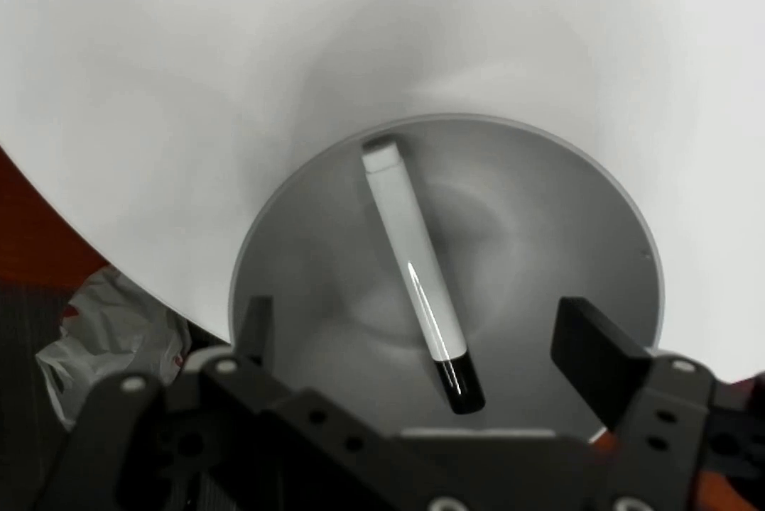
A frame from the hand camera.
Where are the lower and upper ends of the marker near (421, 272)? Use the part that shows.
(471, 412) and (375, 139)

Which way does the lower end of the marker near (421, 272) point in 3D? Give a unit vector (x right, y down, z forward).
x=0.32, y=0.87, z=0.38

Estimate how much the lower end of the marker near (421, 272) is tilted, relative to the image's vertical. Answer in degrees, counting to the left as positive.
-19

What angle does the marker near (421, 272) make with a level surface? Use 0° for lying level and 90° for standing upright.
1°

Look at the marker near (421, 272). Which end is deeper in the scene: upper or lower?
Lower

